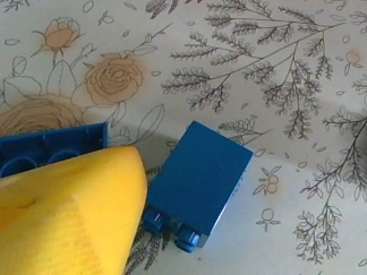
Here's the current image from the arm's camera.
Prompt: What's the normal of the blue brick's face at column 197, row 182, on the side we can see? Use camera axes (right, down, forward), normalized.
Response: [0.02, -0.33, -0.94]

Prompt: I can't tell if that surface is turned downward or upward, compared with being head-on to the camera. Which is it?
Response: upward

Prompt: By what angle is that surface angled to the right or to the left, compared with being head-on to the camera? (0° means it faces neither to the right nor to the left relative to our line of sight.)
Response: 2 deg to the right

